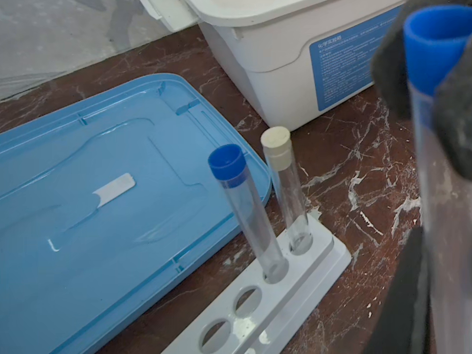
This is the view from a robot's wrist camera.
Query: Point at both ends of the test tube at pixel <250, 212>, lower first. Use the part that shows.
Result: <279, 281> and <222, 145>
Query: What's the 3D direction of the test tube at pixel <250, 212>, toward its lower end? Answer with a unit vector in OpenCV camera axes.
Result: (0.29, 0.64, 0.71)
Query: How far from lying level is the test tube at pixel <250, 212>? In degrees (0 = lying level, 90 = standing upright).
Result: 84 degrees
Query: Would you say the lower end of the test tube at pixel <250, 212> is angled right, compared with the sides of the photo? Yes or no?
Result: yes
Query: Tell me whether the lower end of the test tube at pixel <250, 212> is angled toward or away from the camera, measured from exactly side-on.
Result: away
